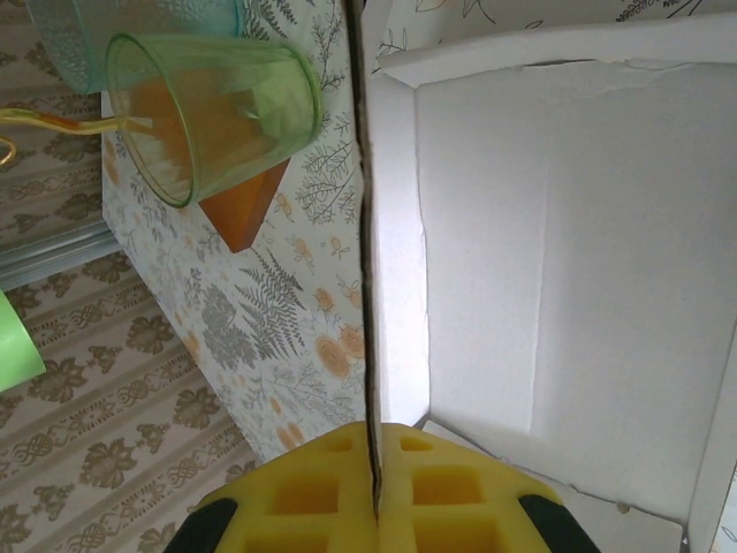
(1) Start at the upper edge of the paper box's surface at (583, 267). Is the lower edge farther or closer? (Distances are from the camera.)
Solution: farther
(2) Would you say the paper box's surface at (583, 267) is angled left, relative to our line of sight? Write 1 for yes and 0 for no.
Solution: 1
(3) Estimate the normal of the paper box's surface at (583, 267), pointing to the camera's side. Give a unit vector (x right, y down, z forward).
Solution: [-0.62, 0.38, -0.68]
